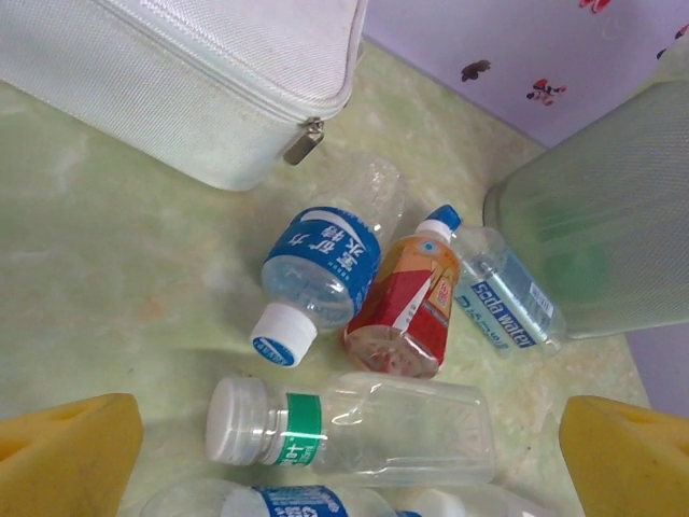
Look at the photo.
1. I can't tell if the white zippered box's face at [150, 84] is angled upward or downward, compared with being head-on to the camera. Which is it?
Down.
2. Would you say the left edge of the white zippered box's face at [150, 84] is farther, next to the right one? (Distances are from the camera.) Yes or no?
Yes.
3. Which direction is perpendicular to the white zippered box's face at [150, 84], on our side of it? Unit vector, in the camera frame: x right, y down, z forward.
x=-0.11, y=0.84, z=-0.53
